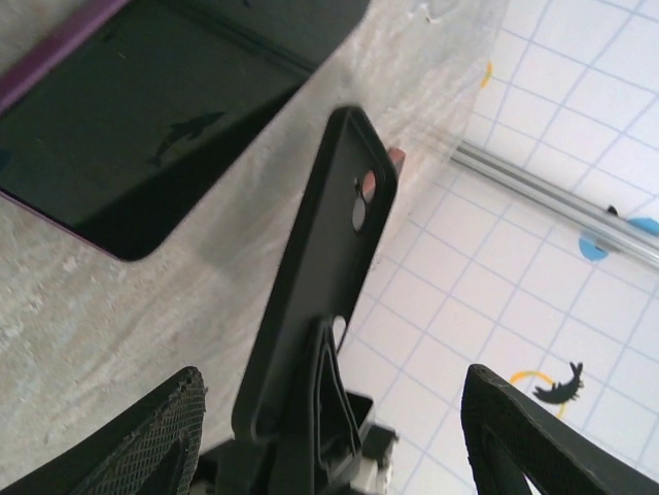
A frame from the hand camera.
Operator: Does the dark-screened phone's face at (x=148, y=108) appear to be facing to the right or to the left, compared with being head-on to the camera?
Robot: To the right.
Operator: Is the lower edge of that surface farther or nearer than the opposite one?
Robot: Farther.
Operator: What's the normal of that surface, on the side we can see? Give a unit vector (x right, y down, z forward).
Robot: x=0.79, y=0.52, z=-0.31
